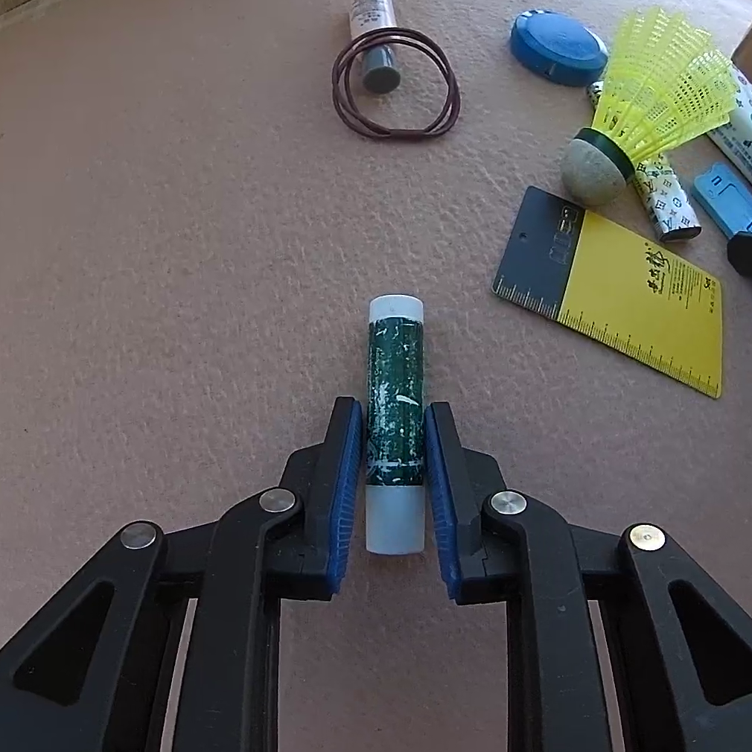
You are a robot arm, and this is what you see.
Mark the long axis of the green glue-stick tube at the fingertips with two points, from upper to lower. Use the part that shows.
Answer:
(395,295) and (394,554)
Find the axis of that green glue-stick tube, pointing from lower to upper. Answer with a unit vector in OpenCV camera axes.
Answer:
x=0.01, y=-0.98, z=0.21
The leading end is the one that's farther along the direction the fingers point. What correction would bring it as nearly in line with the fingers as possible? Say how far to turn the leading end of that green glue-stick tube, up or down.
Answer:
Turn it down by 52°
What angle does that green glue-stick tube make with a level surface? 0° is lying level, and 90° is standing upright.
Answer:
0°
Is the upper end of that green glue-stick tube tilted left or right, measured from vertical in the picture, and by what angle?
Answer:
0°
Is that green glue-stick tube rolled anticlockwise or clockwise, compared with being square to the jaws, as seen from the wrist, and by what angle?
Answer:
0°
